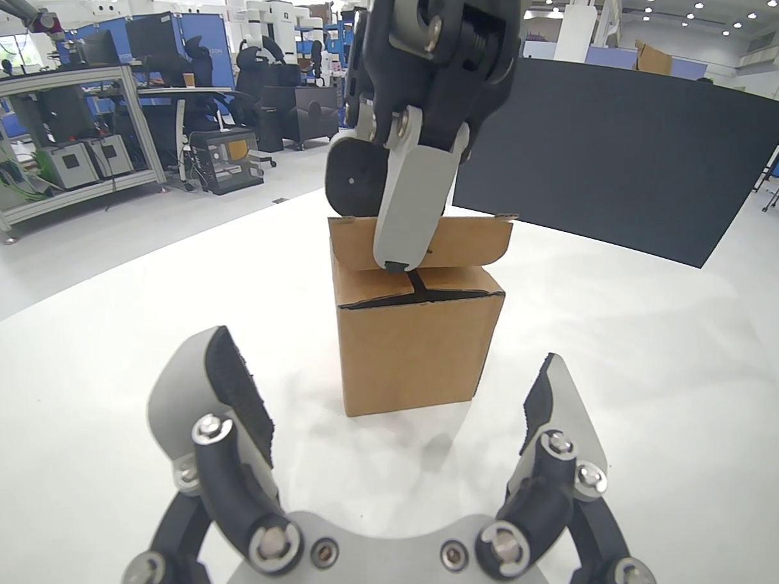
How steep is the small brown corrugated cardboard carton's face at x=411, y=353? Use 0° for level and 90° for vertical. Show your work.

Normal (right, down, forward): [0.17, 0.52, -0.84]
Up: [0.03, -0.84, -0.54]
Result: 89 degrees.

